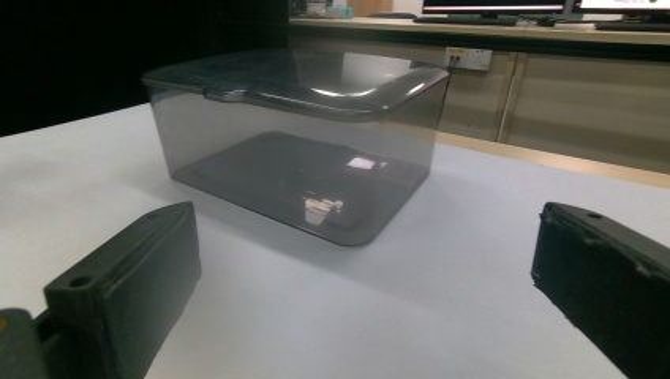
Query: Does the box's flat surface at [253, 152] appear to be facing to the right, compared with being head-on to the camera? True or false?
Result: false
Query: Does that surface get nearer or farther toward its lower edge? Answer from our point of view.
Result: farther
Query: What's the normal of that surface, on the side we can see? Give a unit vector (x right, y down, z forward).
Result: [-0.53, 0.43, -0.73]
